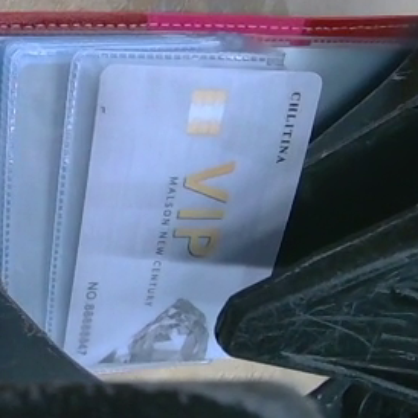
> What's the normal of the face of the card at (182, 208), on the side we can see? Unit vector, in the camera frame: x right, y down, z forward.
[0.41, 0.44, -0.80]
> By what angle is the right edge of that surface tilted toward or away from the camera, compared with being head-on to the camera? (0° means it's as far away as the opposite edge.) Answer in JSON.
{"direction": "away", "degrees": 25}
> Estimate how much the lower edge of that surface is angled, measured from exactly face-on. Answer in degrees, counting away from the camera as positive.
28
